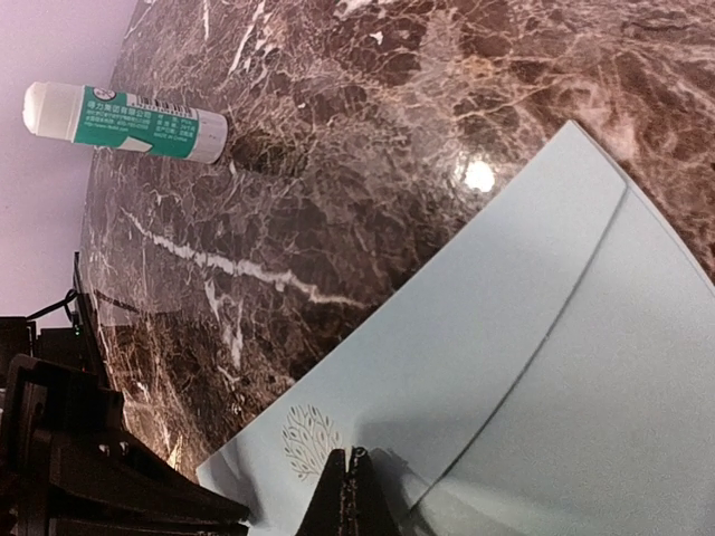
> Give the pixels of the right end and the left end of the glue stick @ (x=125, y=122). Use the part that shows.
(x=224, y=145) and (x=23, y=104)
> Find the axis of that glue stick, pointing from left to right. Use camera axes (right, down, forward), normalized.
[0.67, 0.04, 0.74]
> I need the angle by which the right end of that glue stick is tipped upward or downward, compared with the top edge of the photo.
Down by 11 deg
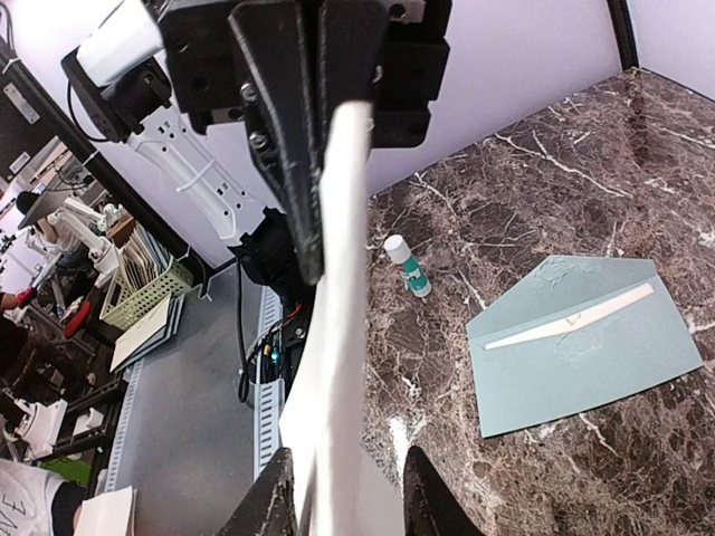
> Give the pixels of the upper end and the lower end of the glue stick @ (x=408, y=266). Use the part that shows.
(x=390, y=236) and (x=426, y=296)
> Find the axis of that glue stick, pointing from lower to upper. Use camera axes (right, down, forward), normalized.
[-0.47, -0.63, -0.62]
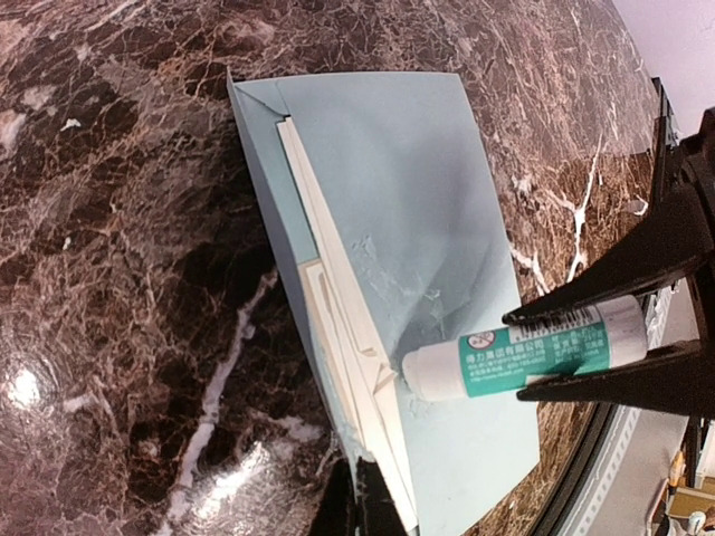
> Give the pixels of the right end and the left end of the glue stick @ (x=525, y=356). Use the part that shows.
(x=644, y=324) and (x=404, y=380)
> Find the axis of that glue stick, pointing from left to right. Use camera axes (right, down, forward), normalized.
[0.88, -0.26, -0.41]
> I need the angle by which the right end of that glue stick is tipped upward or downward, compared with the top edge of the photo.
Up by 13 deg
